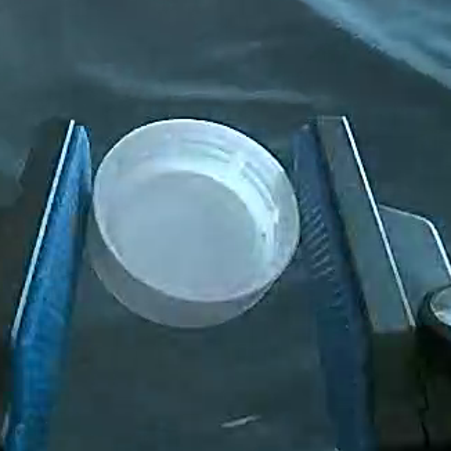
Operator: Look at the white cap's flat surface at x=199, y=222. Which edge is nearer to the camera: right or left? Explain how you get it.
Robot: Normal (right, down, forward): (0.18, -0.20, -0.96)
Result: the left edge
